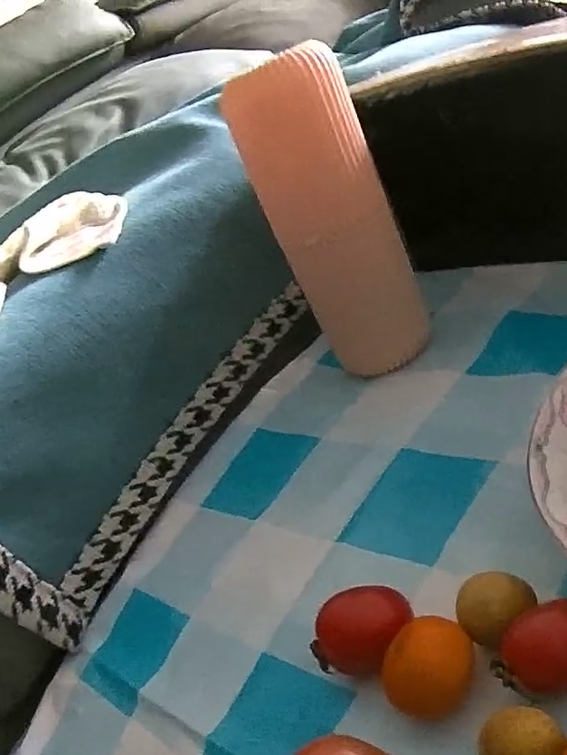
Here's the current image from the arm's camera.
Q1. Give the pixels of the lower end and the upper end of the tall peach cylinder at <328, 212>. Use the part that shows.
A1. <396, 368> and <268, 58>

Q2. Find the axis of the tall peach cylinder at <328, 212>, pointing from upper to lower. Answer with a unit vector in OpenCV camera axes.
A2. (0.47, 0.77, 0.43)

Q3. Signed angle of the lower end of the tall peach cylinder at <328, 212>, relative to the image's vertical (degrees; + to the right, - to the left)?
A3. 22

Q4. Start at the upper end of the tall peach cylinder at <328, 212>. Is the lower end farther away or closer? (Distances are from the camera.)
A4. Farther away

